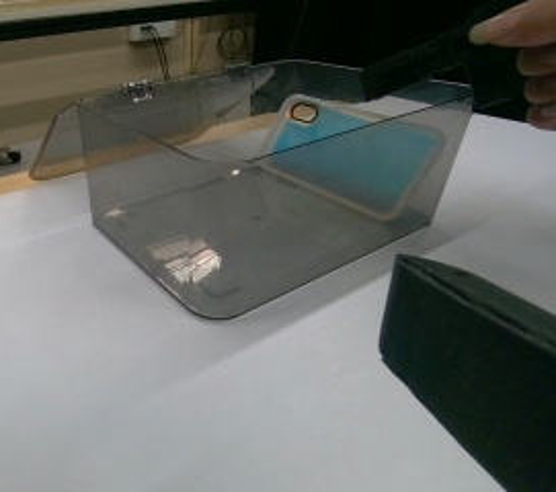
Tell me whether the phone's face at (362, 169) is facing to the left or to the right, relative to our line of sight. right
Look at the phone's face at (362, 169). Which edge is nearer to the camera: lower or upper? upper
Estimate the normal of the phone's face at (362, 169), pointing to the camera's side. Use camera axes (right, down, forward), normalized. x=0.71, y=0.44, z=-0.55
